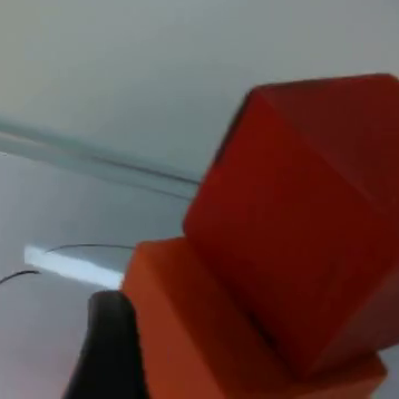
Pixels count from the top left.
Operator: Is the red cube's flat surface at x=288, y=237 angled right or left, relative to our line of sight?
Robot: left
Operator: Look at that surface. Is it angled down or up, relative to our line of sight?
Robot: down
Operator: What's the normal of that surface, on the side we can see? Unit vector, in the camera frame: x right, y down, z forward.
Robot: x=-0.73, y=0.14, z=-0.67
